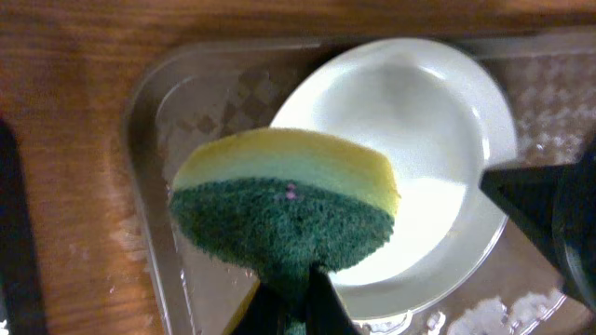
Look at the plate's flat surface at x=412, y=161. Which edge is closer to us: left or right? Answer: The left edge.
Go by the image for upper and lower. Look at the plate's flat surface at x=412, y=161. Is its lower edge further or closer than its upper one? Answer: Further.
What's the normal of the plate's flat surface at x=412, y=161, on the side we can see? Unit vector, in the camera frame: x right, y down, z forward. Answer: (0.23, 0.25, -0.94)
